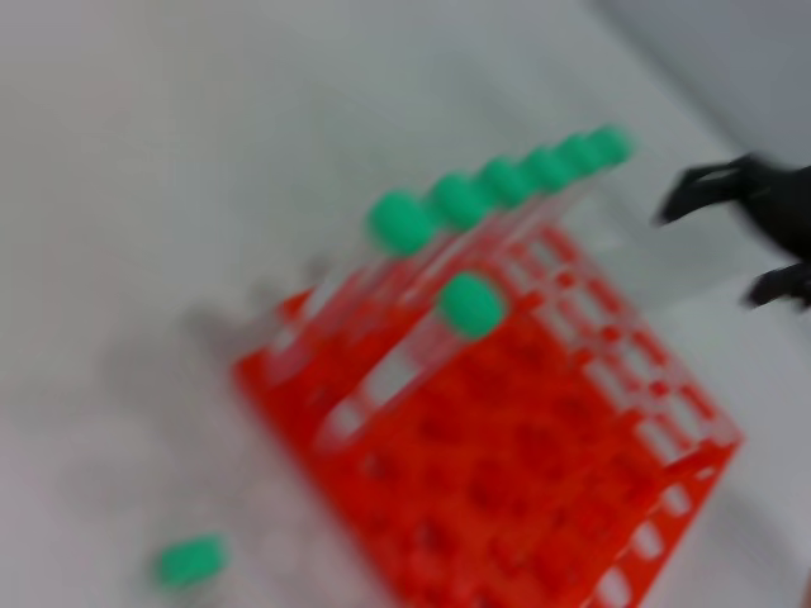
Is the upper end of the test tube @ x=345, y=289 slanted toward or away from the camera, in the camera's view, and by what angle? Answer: Toward by 45°
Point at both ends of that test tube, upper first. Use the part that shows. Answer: x=422, y=204 and x=267, y=375
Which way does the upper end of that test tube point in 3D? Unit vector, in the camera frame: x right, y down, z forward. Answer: [0.53, -0.52, -0.67]
